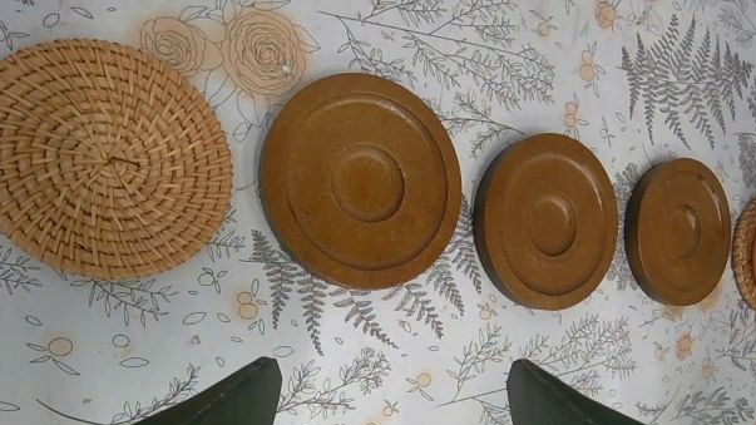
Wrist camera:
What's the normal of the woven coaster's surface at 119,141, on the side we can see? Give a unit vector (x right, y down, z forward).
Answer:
[0.39, -0.14, -0.91]
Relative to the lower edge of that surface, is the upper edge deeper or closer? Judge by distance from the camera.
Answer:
Deeper.
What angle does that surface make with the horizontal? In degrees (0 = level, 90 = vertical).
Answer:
1°.
